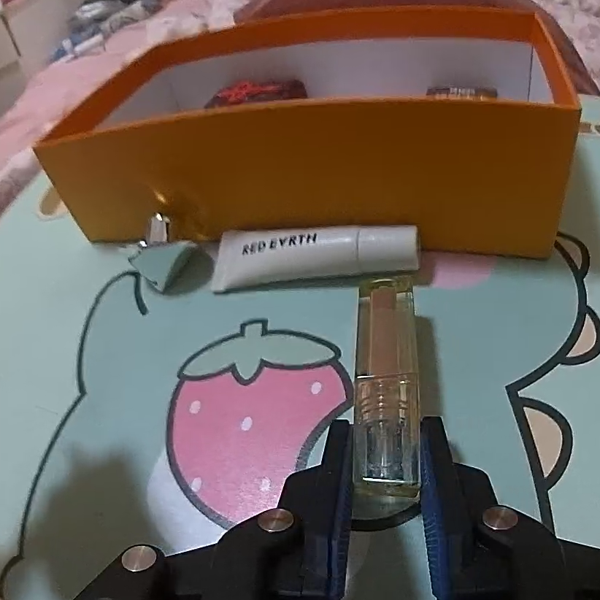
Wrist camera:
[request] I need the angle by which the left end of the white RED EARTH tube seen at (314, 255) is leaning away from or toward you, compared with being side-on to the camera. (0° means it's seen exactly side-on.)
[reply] 20 degrees away from me
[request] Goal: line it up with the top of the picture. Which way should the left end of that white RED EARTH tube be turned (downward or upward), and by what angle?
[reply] turn it 3 degrees upward
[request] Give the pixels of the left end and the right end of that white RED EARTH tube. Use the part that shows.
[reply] (209, 262) and (419, 251)
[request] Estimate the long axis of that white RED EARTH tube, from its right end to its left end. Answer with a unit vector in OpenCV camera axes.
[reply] [-0.93, 0.02, 0.36]
